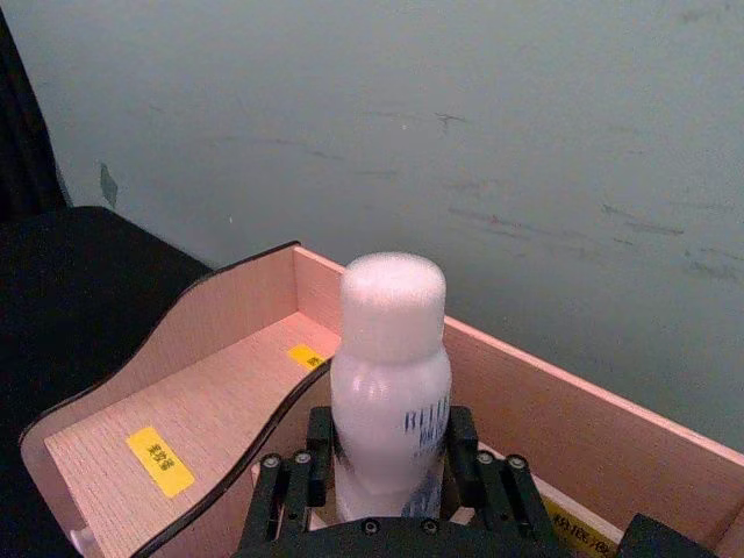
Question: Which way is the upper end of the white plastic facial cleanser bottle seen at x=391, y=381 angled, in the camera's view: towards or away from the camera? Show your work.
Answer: Ends: upper x=399, y=252; lower x=381, y=525
Axis, lower to upper (right, down, forward): (0.04, -0.94, -0.33)
Result: towards

